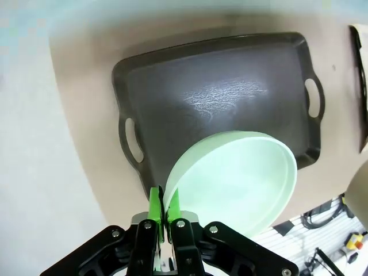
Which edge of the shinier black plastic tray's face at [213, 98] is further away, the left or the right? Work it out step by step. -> Normal (right, down, forward): (0.09, 0.21, -0.97)
Result: right
